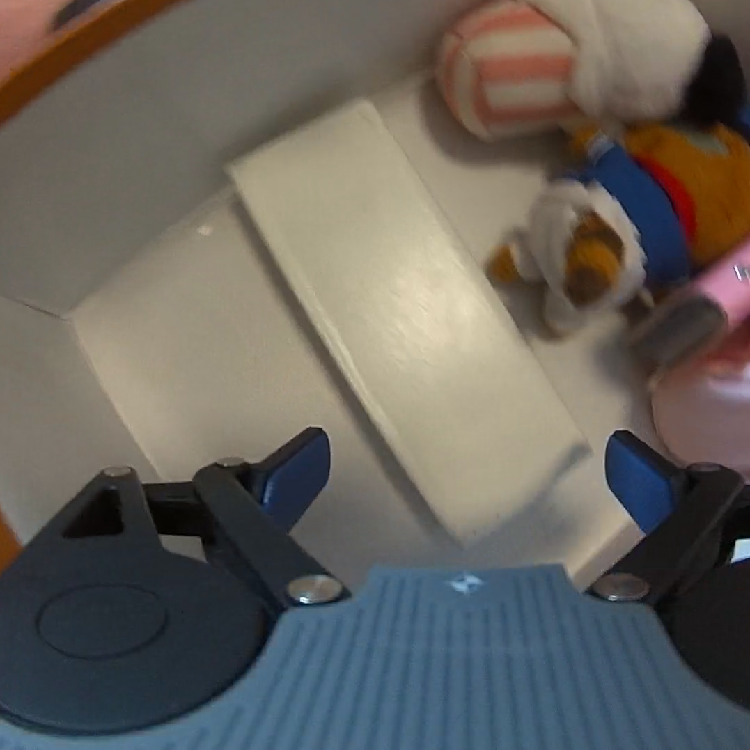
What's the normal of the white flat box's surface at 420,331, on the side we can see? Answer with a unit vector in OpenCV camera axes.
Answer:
x=0.03, y=-0.02, z=-1.00
